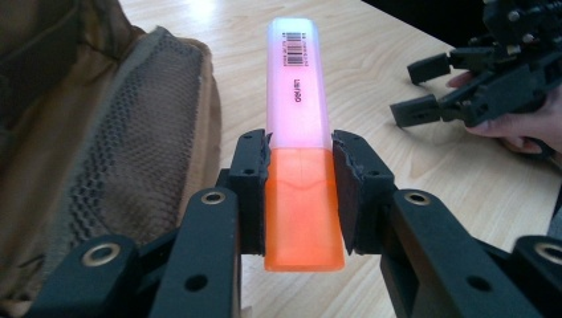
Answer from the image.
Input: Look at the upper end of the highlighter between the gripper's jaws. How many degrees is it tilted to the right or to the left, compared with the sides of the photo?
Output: to the left by 3°
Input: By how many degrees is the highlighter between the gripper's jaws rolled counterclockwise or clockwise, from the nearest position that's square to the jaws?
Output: counterclockwise by 1°
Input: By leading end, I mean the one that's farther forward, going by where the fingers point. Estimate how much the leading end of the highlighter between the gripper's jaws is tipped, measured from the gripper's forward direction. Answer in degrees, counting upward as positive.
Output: 46
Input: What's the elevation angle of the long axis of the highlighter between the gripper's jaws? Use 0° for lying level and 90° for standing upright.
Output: 14°
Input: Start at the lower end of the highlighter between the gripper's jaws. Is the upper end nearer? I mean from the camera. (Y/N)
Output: N
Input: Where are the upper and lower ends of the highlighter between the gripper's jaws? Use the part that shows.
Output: x=291, y=16 and x=304, y=271
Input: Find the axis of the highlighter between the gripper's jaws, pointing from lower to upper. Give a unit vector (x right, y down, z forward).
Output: [-0.02, -0.90, 0.44]
